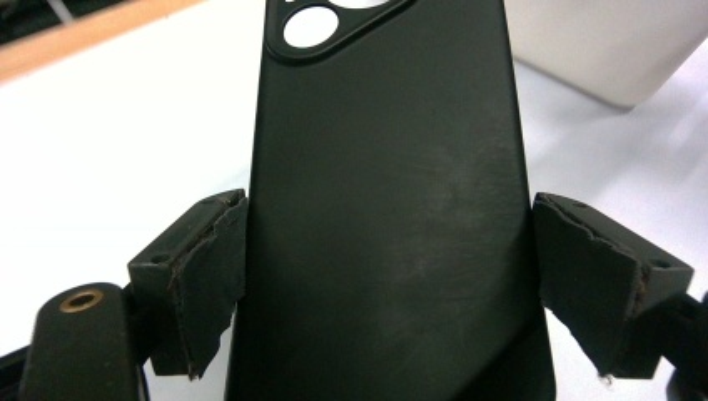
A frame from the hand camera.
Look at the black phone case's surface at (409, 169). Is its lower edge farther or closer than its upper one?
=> closer
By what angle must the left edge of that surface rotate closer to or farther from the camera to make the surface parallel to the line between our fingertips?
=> turn it farther from the camera by 3 deg
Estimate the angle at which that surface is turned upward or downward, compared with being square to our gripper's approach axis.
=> upward by 37 deg
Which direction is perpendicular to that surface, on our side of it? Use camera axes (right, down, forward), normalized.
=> (0.06, -0.31, -0.95)
